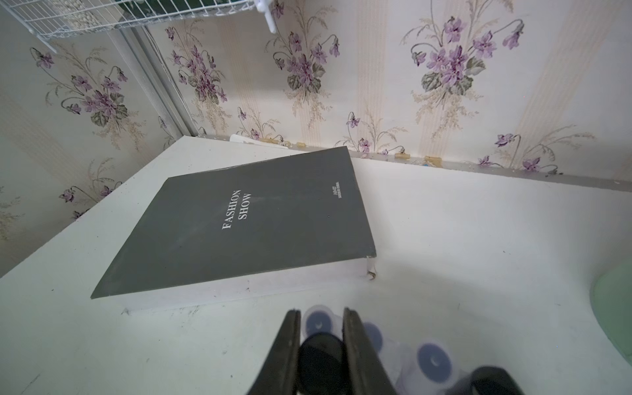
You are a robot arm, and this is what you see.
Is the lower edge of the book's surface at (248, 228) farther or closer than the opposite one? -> closer
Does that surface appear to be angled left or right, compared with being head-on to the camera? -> left
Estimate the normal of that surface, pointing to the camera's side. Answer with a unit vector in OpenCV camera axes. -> [-0.15, -0.71, -0.69]
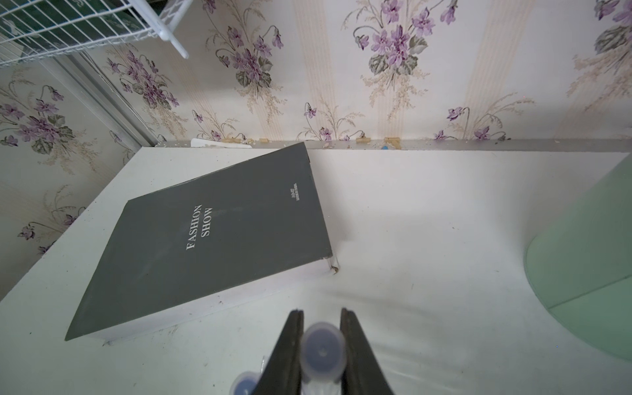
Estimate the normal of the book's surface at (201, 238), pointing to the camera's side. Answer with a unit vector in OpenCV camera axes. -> [-0.21, -0.61, -0.77]
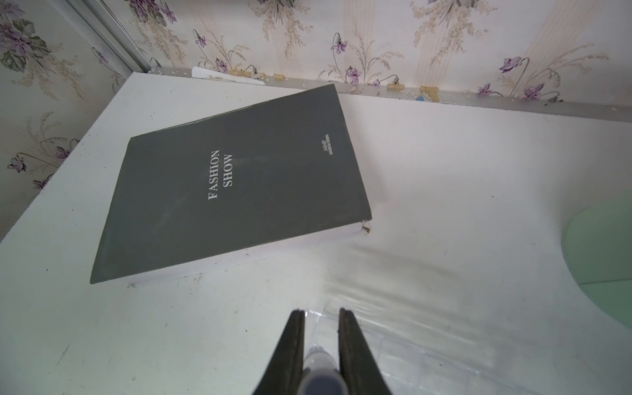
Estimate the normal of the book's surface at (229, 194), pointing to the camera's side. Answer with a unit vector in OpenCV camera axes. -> [-0.15, -0.43, -0.89]
